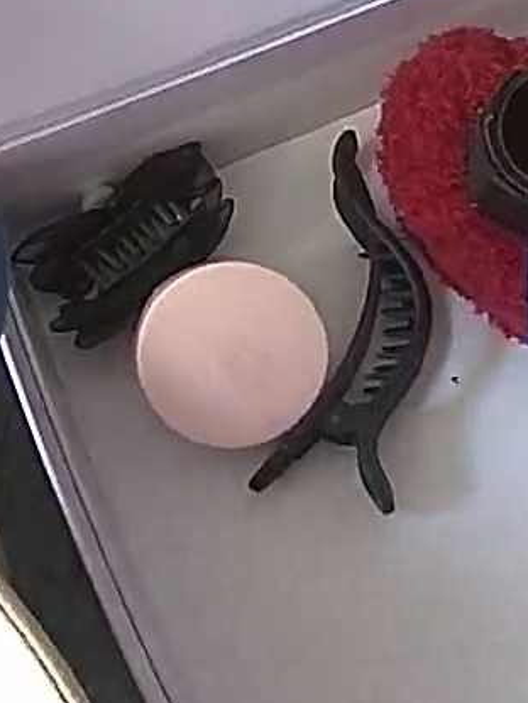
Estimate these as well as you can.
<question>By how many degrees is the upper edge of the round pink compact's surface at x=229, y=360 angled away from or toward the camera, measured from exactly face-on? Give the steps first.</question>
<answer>Normal (right, down, forward): x=0.20, y=0.11, z=-0.97
Result: Toward the camera by 7°</answer>
